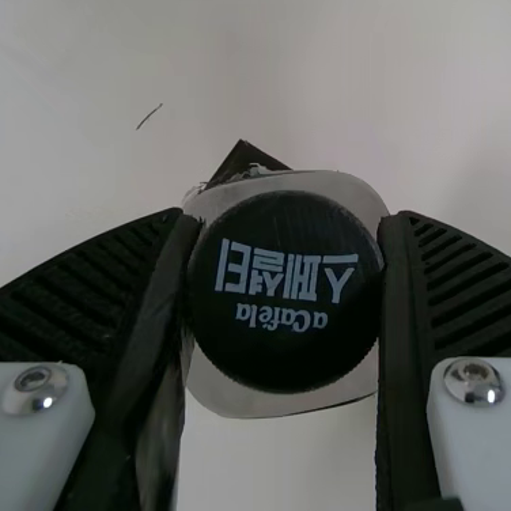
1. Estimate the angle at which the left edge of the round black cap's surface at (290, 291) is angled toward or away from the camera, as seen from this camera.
0°
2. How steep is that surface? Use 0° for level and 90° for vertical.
4°
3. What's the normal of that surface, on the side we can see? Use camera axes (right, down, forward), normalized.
x=-0.06, y=-0.02, z=-1.00
